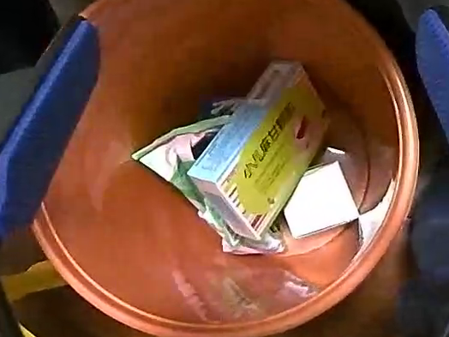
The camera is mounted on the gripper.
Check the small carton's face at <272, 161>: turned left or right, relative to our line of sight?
Right.

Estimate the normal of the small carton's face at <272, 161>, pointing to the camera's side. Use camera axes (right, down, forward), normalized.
(0.70, 0.20, -0.69)

